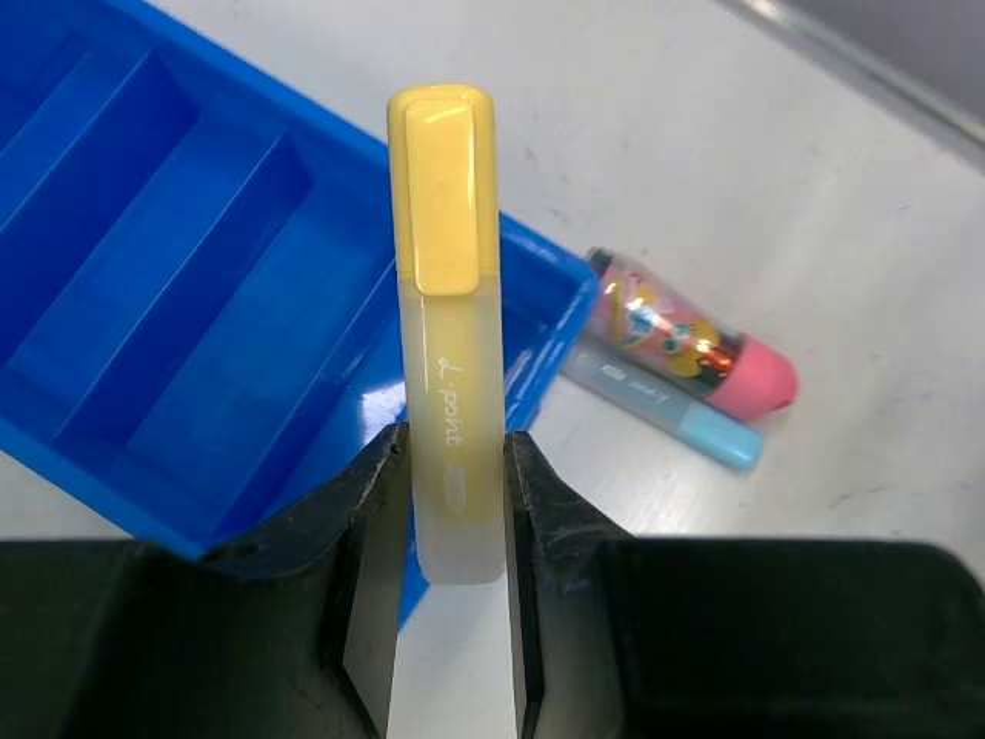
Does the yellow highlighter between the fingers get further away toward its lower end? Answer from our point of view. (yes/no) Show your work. Ends: lower (461, 584); upper (443, 85)
Axis, upper to lower (right, down, forward): x=0.02, y=0.95, z=0.30
Result: yes
